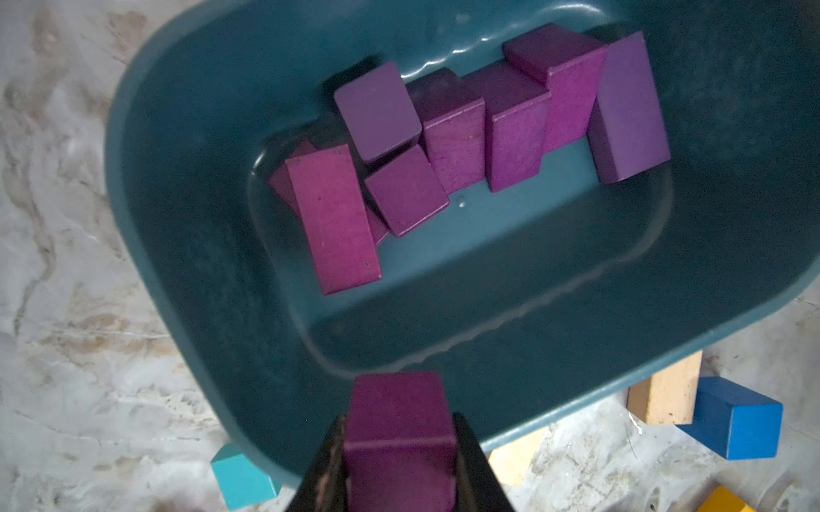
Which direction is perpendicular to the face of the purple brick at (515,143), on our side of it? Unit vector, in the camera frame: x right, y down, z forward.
x=0.35, y=0.62, z=-0.70
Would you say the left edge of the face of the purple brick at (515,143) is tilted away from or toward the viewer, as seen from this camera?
toward
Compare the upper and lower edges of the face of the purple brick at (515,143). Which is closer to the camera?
upper
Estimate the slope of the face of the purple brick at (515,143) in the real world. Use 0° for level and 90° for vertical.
38°
